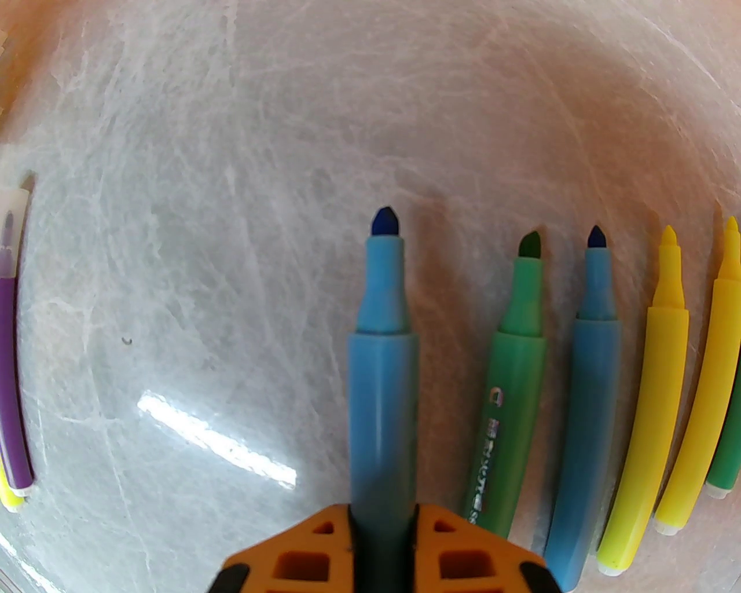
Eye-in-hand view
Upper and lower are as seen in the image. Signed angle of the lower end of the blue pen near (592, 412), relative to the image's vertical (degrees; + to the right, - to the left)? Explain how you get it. Ends: lower (554, 590); upper (594, 226)
Result: -6
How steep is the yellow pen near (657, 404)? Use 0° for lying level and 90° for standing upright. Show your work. Ends: upper (666, 226); lower (606, 574)
Axis, lower to upper (right, down, forward): (0.05, -1.00, 0.02)
Up: (-0.02, 0.02, -1.00)
Result: 2 degrees.
